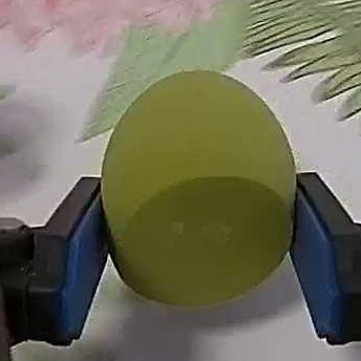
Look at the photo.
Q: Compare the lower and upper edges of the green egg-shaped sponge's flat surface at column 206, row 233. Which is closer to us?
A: upper
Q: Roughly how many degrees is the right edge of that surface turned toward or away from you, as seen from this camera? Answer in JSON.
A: {"direction": "away", "degrees": 6}
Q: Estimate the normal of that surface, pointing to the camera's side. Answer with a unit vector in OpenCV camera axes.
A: x=0.07, y=0.45, z=-0.89
